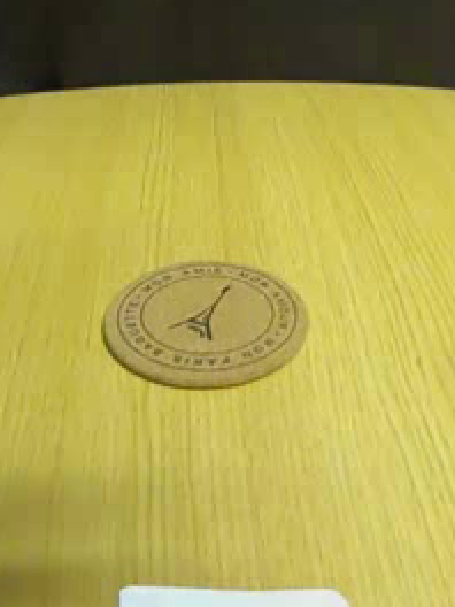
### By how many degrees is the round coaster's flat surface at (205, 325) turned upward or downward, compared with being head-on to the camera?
up by 49°

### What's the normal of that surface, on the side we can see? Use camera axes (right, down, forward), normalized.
x=0.02, y=-0.78, z=-0.63

